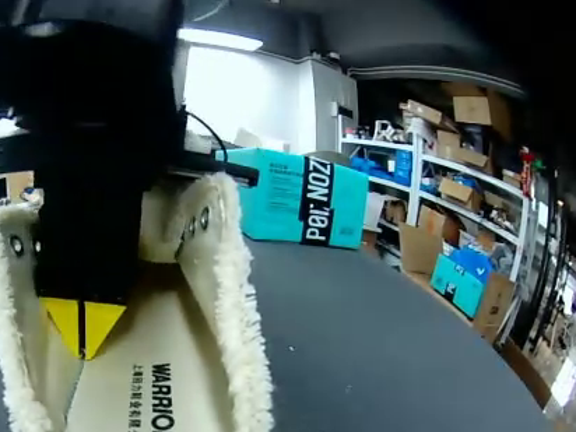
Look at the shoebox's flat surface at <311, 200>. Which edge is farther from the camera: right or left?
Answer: right
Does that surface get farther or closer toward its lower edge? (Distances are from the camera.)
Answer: farther
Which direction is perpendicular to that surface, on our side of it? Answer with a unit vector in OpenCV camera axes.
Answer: (0.47, 0.20, -0.86)
